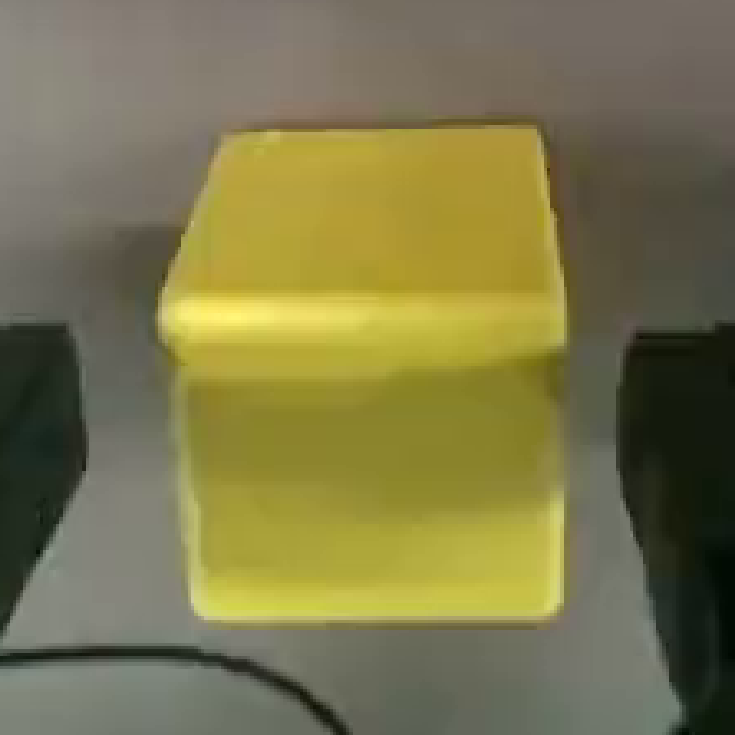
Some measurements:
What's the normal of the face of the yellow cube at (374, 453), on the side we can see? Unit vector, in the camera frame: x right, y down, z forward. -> x=-0.05, y=0.56, z=-0.82
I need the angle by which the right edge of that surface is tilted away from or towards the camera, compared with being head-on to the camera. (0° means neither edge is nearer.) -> 4 degrees towards
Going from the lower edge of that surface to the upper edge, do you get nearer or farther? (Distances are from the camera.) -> nearer
